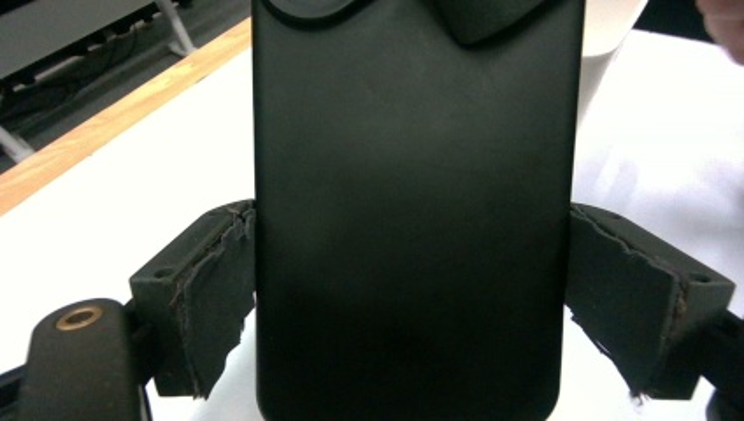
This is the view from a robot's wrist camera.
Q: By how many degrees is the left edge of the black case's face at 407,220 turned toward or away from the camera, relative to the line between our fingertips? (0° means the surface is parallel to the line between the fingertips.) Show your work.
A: Normal (right, down, forward): x=-0.06, y=0.04, z=-1.00
Line between the fingertips: x=1.00, y=0.00, z=0.00
Result: 3° away
